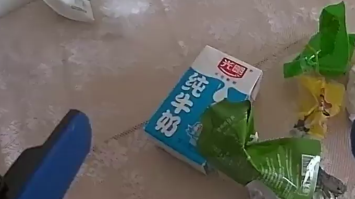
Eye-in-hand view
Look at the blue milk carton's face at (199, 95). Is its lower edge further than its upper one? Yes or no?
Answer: no
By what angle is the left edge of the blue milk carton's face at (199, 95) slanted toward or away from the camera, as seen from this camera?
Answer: 6° away
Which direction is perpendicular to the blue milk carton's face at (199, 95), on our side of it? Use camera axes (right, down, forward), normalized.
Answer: [-0.15, -0.43, -0.89]
